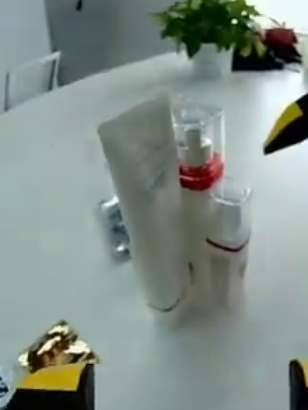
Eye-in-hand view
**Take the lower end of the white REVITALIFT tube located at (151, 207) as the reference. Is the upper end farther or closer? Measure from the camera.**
closer

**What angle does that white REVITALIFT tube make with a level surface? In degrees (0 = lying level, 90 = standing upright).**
86 degrees

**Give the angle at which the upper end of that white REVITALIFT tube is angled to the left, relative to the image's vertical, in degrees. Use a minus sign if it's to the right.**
10

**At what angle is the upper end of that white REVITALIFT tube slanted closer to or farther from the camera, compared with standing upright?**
farther from the camera by 4 degrees

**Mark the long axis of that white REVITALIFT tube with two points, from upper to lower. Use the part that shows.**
(133, 101) and (171, 313)

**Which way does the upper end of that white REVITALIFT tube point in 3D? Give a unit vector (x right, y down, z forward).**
(-0.14, -0.83, -0.54)

